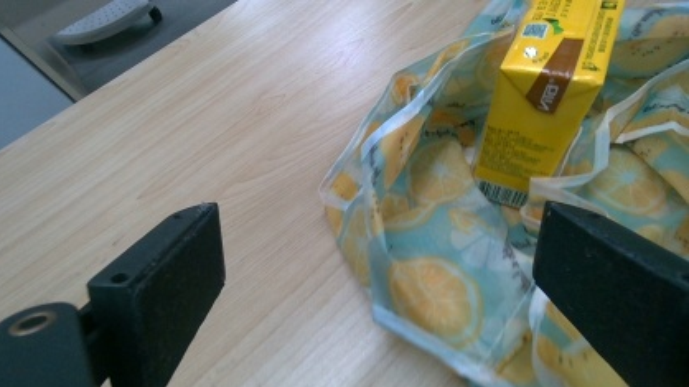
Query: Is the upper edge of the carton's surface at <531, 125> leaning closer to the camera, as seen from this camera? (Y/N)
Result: Y
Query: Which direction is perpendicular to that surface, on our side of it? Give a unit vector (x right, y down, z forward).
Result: (-0.48, 0.77, -0.42)
